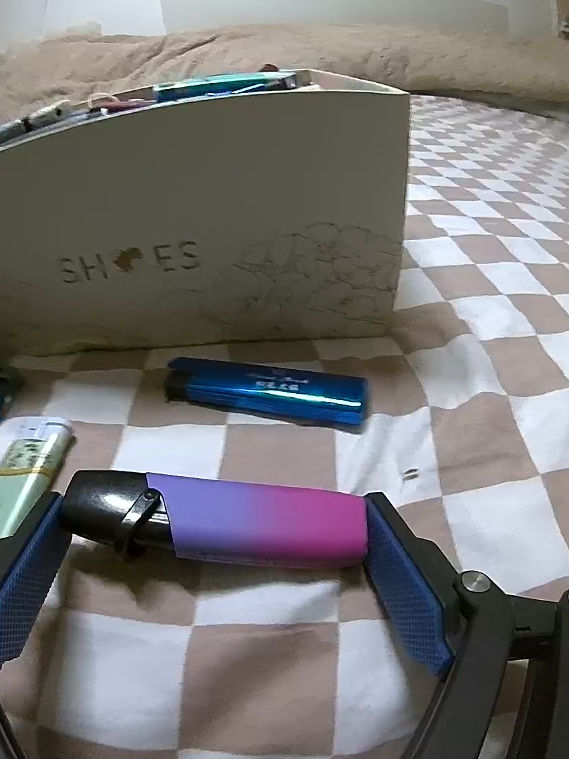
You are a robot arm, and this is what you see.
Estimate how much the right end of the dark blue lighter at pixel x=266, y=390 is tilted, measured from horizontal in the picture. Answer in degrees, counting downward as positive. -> 8
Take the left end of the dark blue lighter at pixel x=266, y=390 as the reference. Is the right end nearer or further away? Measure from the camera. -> nearer
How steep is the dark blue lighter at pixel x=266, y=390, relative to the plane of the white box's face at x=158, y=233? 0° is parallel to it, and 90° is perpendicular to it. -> 17 degrees
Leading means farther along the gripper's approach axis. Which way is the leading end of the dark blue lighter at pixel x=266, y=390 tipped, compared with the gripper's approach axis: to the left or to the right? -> to the left
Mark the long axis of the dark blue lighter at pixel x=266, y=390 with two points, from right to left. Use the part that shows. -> x=366, y=405 and x=165, y=376
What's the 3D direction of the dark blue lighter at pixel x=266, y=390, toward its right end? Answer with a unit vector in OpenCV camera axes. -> x=0.97, y=0.13, z=-0.20
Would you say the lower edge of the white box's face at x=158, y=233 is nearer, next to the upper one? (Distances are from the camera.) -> nope
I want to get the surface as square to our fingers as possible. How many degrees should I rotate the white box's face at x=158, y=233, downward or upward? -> turn it 31 degrees upward
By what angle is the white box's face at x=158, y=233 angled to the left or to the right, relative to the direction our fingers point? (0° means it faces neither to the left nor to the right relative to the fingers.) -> 4 degrees to the left
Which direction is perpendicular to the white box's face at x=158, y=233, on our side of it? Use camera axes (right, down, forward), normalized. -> x=0.05, y=0.71, z=-0.71
